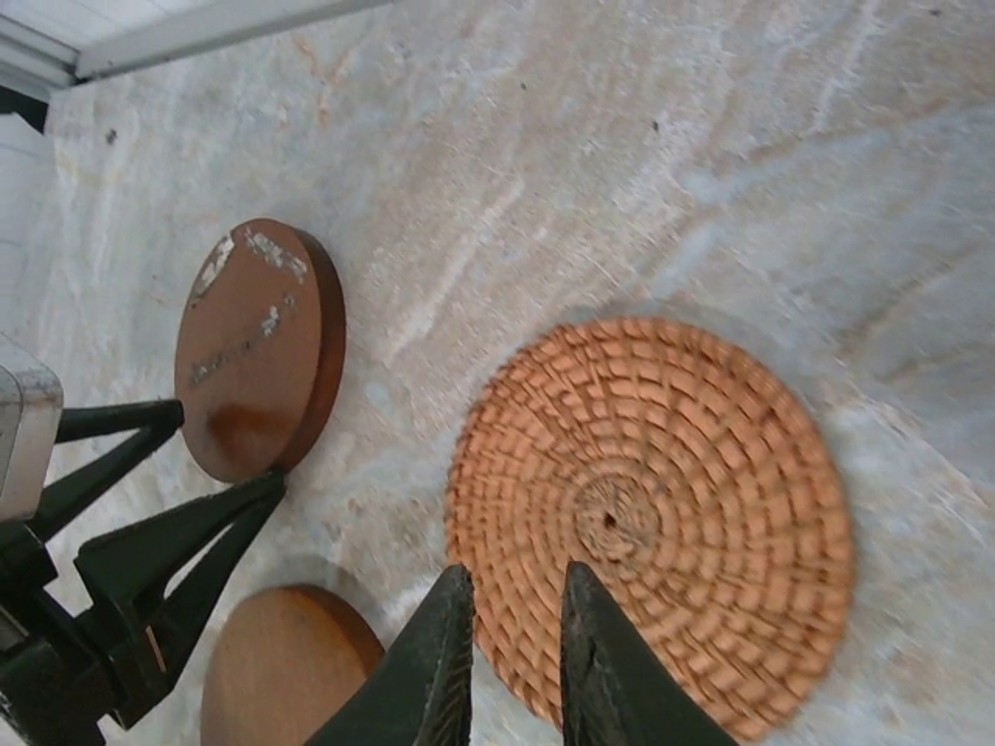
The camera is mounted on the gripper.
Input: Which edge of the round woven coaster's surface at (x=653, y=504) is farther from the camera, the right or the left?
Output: Left.
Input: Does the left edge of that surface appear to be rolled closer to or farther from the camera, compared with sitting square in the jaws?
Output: Farther.
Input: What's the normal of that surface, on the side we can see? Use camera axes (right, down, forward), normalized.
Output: (-0.59, -0.11, -0.80)
